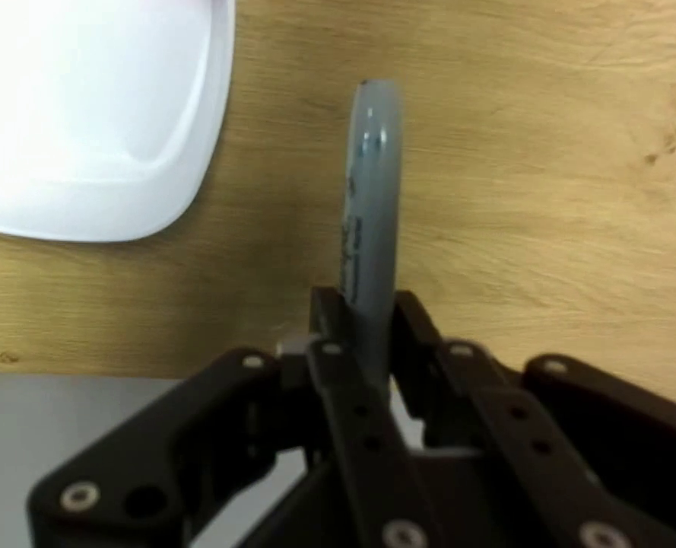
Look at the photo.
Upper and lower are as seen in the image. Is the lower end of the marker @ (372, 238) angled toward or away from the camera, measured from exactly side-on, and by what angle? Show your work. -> Ends: lower (370, 390); upper (375, 80)
Axis, upper to lower (right, down, forward): x=-0.01, y=1.00, z=0.09
Result: 1° away from the camera.
